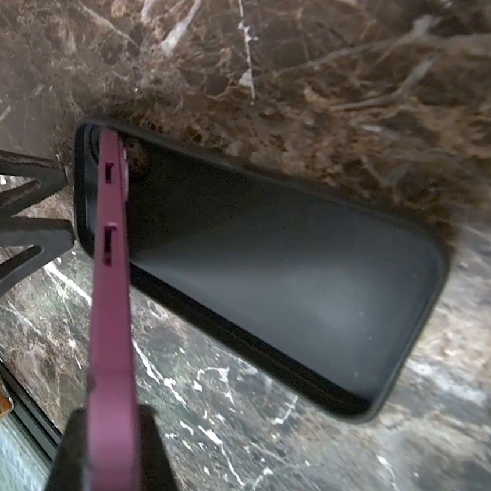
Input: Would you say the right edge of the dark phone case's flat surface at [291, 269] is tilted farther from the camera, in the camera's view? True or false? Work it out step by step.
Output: Normal (right, down, forward): [-0.45, 0.37, -0.81]
Result: False
